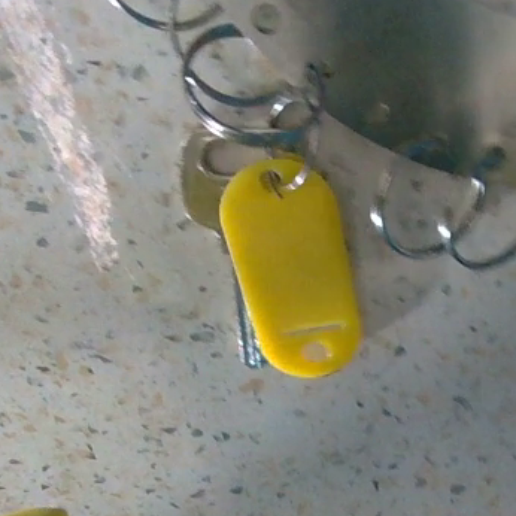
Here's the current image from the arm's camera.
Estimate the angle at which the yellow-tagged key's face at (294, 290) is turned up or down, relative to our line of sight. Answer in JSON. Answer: {"direction": "down", "degrees": 26}
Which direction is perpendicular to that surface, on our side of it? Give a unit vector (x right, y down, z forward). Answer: [-0.04, 0.39, -0.92]
